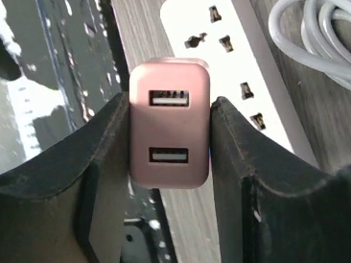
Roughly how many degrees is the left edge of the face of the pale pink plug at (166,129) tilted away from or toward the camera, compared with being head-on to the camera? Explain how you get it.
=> Normal (right, down, forward): (-0.07, 0.22, -0.97)
Result: 5° away from the camera
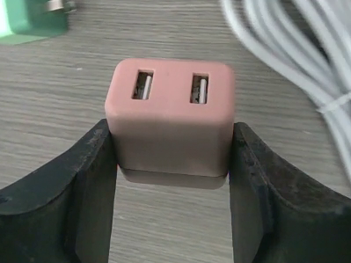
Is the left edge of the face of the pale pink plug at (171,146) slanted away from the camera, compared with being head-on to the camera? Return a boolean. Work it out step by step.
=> Normal (right, down, forward): (-0.11, 0.79, -0.60)
Result: True
